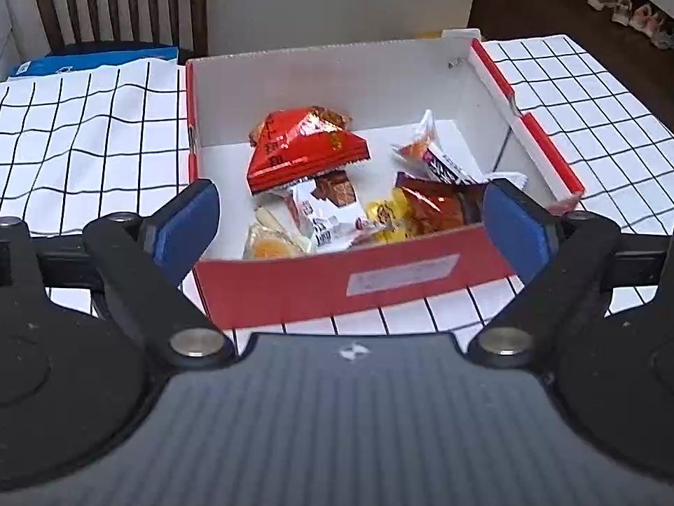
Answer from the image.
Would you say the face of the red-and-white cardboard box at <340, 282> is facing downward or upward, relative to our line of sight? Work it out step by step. Normal (right, down, forward): x=0.21, y=0.86, z=-0.47
Result: Down.
